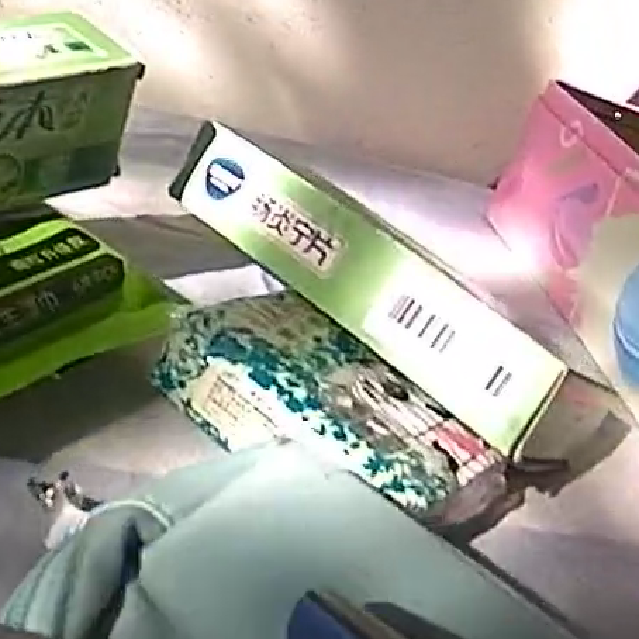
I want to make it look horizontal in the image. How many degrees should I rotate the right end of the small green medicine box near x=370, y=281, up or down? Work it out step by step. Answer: Ends: right x=543, y=422; left x=190, y=147
Result: Turn it up by 38 deg.
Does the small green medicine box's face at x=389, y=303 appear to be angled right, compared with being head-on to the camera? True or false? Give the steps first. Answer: Normal (right, down, forward): x=-0.43, y=-0.14, z=-0.89
Result: False.
